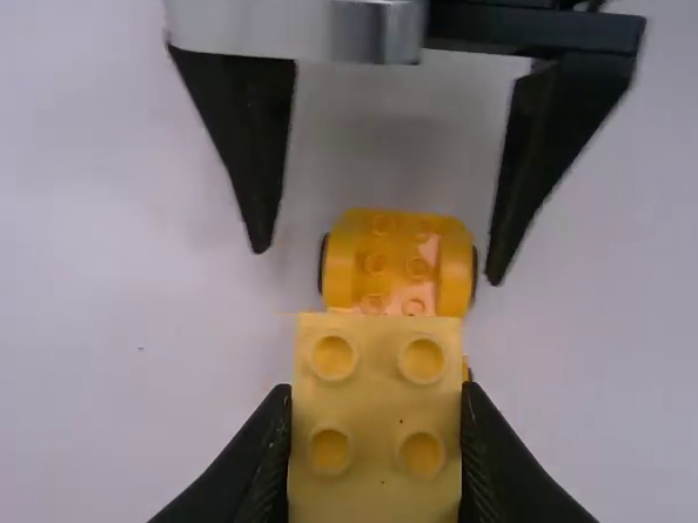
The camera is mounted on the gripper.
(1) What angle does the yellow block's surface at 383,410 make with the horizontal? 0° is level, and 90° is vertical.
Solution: 7 deg
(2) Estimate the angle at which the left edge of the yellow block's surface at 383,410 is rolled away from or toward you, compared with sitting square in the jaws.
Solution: 1 deg away
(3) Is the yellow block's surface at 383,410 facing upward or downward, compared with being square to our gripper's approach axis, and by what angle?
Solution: 36 deg up
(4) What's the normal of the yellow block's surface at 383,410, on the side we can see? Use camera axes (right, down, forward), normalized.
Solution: x=-0.06, y=-0.13, z=-0.99
